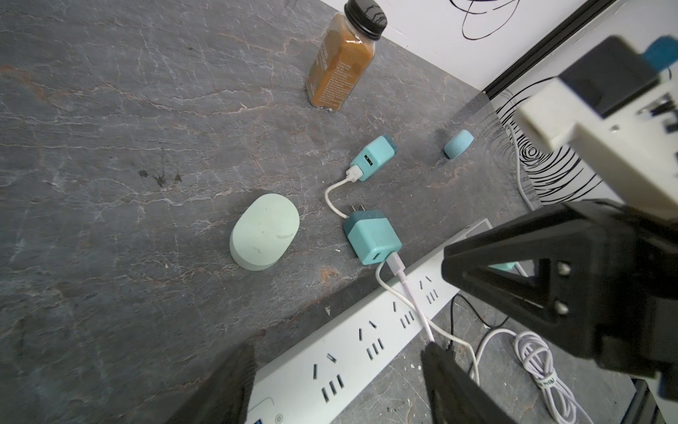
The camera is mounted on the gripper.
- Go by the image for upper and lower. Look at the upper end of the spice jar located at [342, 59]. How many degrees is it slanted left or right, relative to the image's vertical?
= 29 deg right.
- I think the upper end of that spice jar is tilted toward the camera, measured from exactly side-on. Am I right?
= Yes.
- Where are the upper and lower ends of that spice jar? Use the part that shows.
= [375, 1] and [315, 107]
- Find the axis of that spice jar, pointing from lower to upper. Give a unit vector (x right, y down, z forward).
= [0.52, -0.43, -0.73]
